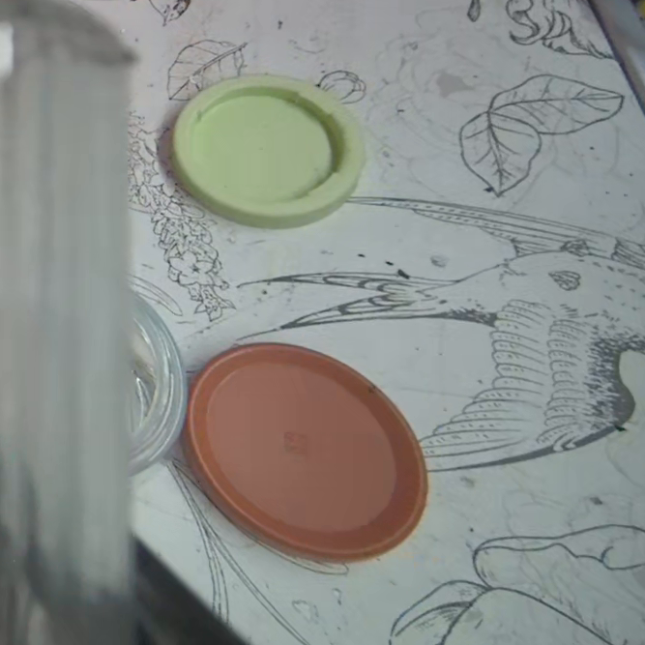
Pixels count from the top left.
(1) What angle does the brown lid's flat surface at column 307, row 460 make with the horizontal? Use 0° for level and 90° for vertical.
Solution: 0 deg
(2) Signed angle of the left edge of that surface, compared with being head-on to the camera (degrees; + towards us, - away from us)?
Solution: 9
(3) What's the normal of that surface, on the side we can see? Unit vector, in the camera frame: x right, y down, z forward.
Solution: x=0.17, y=-0.25, z=-0.95
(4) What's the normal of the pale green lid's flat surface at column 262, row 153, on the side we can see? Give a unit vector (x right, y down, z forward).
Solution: x=0.13, y=-0.25, z=-0.96
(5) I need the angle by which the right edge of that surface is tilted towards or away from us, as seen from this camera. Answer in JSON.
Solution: {"direction": "away", "degrees": 5}
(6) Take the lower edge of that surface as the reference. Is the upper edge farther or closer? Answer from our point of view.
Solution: Farther
